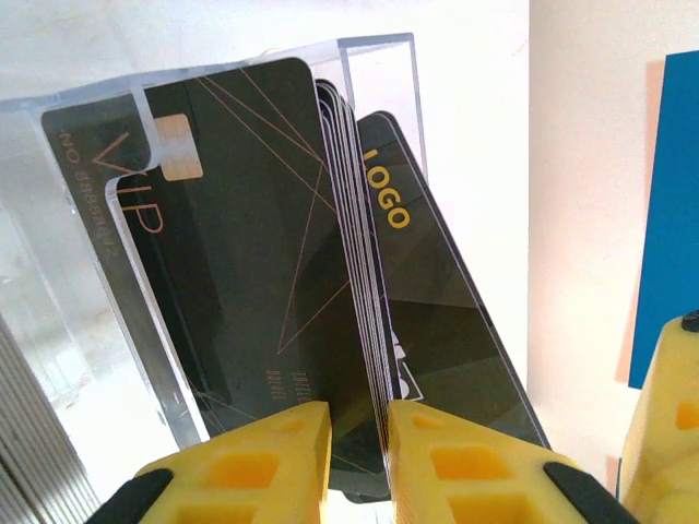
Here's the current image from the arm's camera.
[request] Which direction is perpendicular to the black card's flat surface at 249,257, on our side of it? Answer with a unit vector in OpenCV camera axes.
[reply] x=-0.27, y=0.41, z=-0.87
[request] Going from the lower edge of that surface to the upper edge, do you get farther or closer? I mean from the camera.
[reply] Closer.
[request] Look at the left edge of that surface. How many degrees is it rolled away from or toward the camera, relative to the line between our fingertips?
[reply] Away from the camera by 15 degrees.
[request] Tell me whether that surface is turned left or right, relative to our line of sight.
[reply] Left.
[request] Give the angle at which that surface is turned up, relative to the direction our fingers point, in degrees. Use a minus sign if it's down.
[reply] 1
